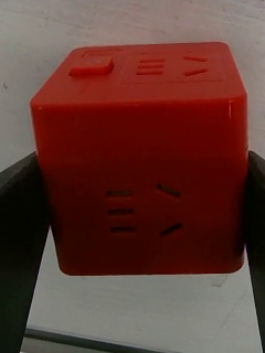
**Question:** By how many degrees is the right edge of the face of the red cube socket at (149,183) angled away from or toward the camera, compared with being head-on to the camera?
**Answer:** 4 degrees toward.

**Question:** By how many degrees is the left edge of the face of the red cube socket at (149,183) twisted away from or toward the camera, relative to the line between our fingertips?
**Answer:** 1 degree away.

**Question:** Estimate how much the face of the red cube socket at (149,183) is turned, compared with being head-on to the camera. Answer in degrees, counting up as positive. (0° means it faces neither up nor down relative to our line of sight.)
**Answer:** -32

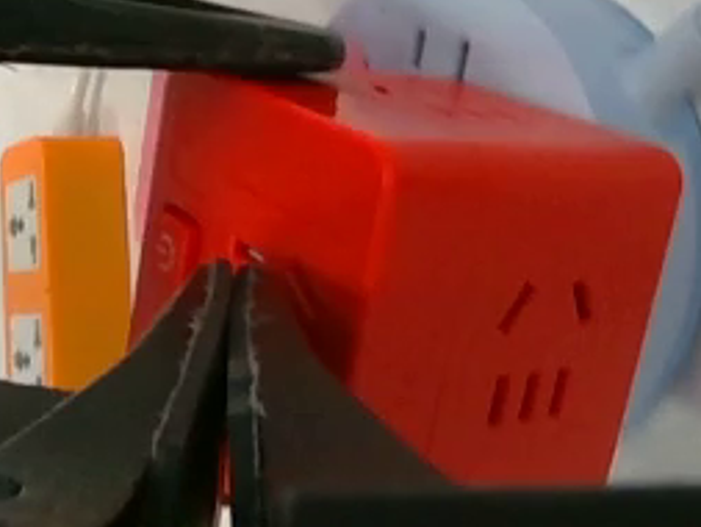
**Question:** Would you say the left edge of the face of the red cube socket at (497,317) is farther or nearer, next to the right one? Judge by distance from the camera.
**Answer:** Nearer.

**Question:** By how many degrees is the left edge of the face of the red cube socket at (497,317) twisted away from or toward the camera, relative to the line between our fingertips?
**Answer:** 30 degrees toward.

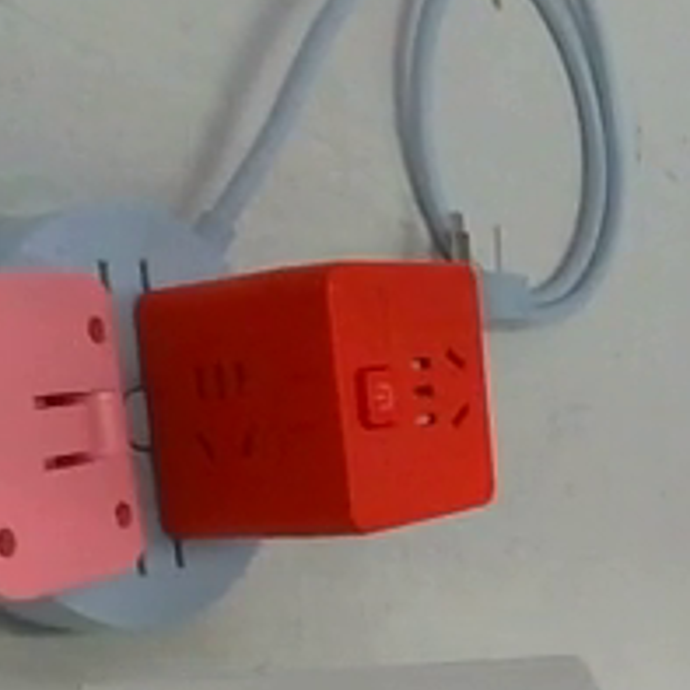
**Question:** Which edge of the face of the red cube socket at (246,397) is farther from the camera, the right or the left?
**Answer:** Left.

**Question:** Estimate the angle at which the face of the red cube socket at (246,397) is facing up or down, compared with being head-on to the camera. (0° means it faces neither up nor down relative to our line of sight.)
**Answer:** 7 degrees down.

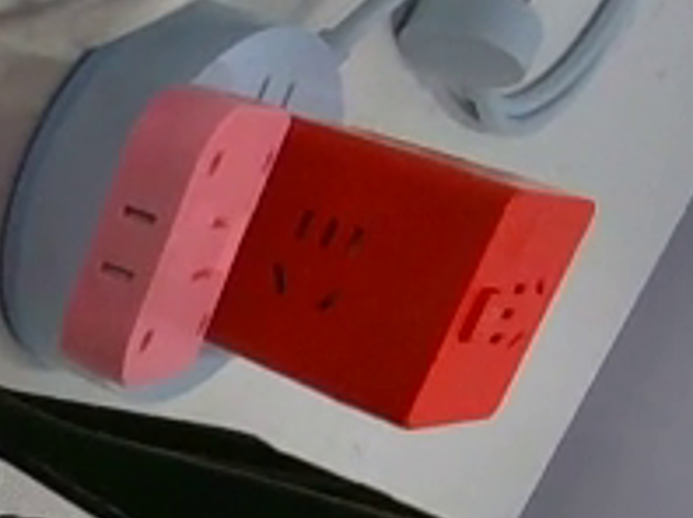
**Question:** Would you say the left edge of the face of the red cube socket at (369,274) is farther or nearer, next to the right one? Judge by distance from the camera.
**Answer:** Farther.

